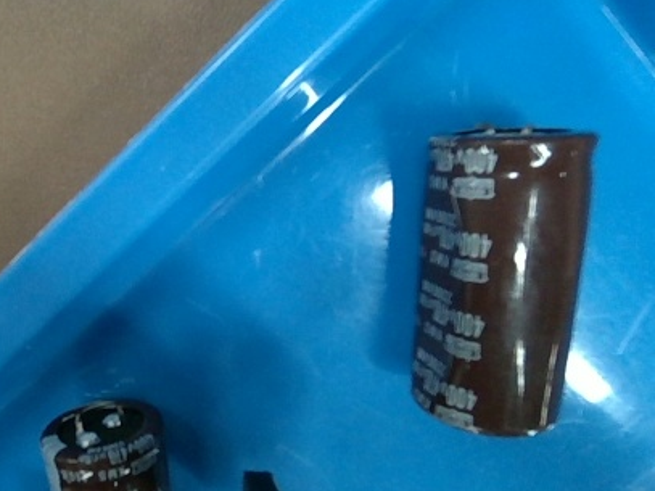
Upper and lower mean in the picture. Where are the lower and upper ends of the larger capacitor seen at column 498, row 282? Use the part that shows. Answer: column 489, row 435 and column 506, row 127
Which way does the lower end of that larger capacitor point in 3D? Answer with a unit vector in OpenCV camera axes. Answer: [0.02, 0.98, 0.20]
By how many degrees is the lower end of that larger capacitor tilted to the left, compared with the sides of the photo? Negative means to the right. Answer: 3
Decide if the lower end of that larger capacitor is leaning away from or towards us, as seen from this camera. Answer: away
